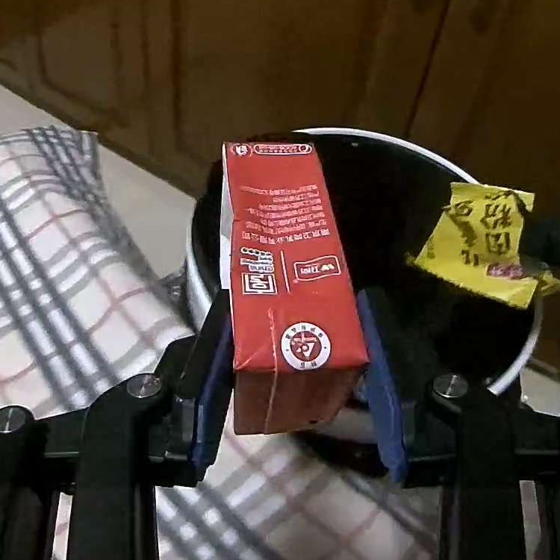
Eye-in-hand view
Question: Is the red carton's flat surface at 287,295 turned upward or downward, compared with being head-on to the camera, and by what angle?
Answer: Up by 36°.

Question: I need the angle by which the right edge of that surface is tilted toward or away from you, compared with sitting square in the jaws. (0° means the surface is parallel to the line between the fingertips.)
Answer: Away by 6°.

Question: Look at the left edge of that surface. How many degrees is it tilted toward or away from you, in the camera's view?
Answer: Toward by 7°.

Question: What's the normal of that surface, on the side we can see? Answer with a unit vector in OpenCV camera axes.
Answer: [0.09, -0.62, -0.78]

